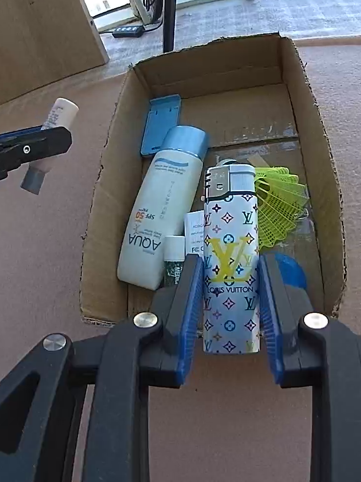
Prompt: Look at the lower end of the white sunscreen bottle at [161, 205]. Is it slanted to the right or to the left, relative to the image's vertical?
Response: To the left.

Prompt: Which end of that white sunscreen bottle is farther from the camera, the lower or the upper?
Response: The upper end.

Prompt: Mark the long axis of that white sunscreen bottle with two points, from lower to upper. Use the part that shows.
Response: [129, 284] and [196, 127]

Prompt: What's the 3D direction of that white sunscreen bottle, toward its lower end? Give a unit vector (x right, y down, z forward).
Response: [-0.35, 0.92, -0.19]

